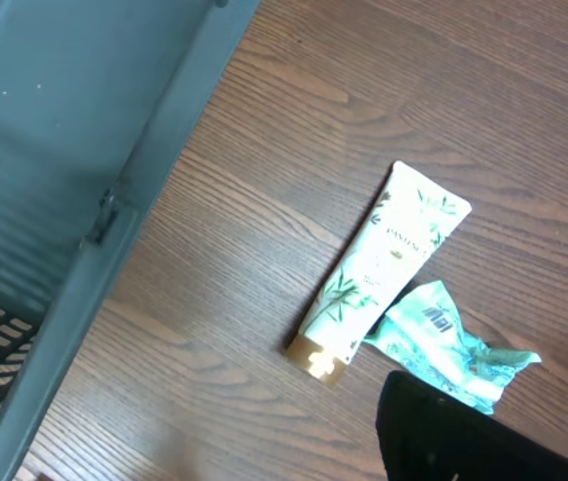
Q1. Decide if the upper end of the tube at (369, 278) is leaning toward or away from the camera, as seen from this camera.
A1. away from the camera

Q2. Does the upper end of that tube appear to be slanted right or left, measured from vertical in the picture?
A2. right

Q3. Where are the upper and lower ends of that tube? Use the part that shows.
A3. (437, 177) and (305, 371)

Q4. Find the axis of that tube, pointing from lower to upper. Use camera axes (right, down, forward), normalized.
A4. [0.54, -0.79, 0.29]

